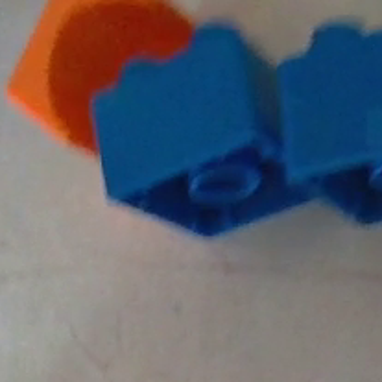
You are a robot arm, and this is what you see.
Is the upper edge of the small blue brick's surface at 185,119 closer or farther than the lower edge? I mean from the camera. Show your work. Normal (right, down, forward): x=-0.58, y=-0.26, z=-0.78
Result: Farther
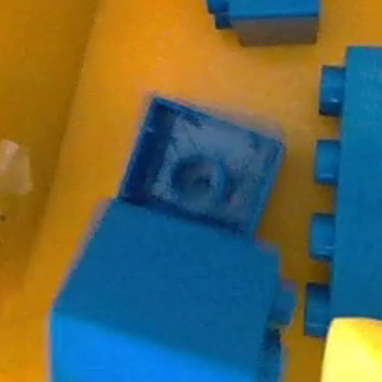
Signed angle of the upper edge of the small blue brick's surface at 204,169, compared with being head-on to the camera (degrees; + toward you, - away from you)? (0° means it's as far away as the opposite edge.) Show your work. Normal (right, down, forward): x=-0.18, y=0.02, z=-0.98
Result: 0
